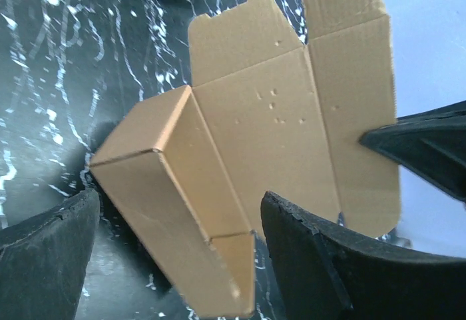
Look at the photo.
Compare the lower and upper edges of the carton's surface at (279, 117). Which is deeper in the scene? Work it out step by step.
Normal (right, down, forward): x=-0.05, y=0.54, z=-0.84
Result: The lower edge.
